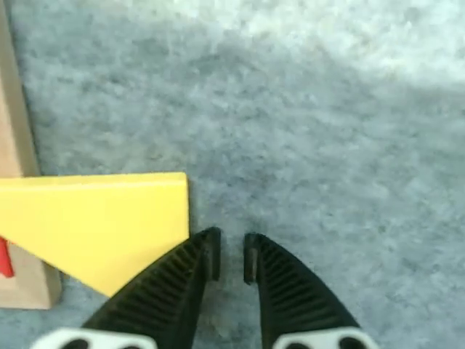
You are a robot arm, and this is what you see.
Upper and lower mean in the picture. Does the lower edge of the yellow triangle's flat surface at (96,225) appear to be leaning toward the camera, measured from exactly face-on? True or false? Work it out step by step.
Normal (right, down, forward): (0.07, 0.42, -0.90)
Result: false
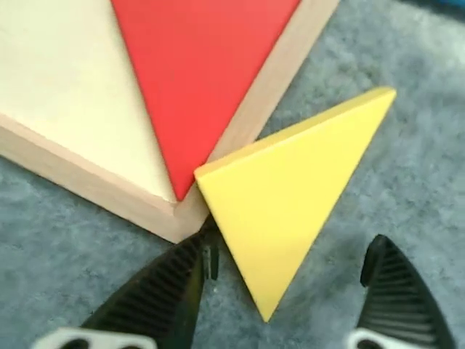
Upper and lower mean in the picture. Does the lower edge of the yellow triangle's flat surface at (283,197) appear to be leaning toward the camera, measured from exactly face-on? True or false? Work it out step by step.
Normal (right, down, forward): (0.20, 0.35, -0.92)
Result: false
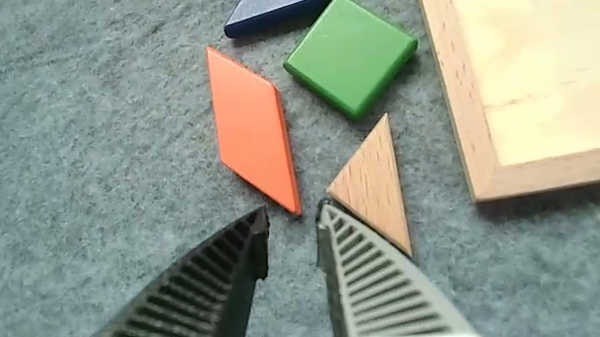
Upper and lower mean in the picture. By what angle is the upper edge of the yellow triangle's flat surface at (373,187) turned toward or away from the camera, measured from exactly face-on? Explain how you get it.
Normal (right, down, forward): (-0.21, -0.19, -0.96)
Result: 8 degrees away
